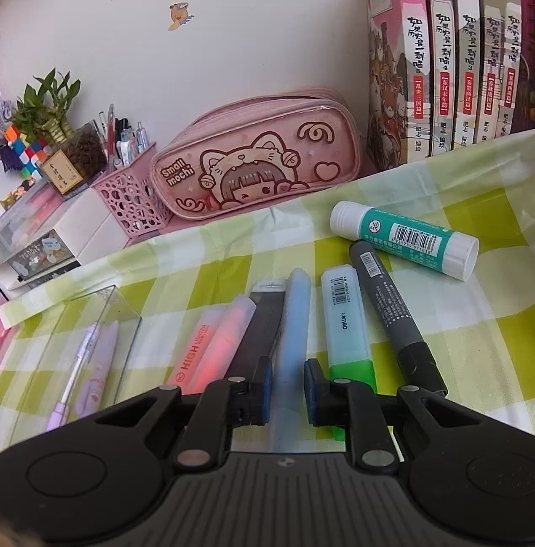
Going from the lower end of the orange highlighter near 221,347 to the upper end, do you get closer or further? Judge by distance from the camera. further
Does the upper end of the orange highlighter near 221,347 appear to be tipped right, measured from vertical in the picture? yep
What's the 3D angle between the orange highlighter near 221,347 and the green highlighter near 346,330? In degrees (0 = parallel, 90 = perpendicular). 19 degrees
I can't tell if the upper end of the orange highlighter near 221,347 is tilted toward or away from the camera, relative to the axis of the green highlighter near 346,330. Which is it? toward
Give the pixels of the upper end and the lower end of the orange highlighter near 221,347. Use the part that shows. 248,297 and 194,397
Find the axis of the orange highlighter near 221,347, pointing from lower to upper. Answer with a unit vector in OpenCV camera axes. x=0.37, y=-0.70, z=0.61
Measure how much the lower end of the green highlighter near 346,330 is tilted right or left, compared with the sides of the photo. right by 7 degrees
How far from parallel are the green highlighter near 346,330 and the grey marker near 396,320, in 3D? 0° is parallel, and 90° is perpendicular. 11 degrees
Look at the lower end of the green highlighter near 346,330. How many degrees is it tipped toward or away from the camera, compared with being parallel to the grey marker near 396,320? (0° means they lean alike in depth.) toward by 1 degree
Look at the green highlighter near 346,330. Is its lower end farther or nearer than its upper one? nearer
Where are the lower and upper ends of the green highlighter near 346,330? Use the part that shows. 353,395 and 338,266
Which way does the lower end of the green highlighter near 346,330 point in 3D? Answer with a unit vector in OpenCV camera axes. x=-0.07, y=0.68, z=-0.73
